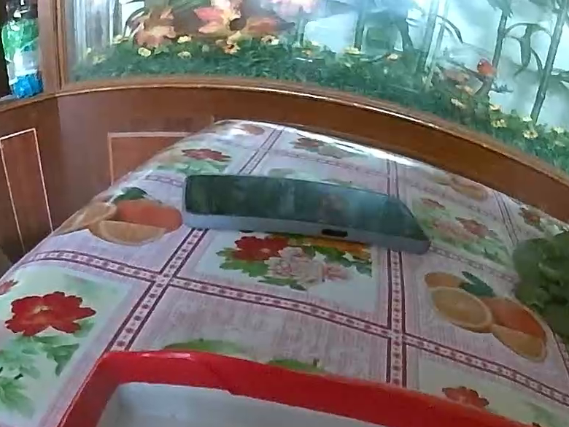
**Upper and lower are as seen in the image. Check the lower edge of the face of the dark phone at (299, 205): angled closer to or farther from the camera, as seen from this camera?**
closer to the camera

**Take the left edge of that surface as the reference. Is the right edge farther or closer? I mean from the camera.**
farther

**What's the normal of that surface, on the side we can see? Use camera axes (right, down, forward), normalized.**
[0.16, -0.88, -0.44]

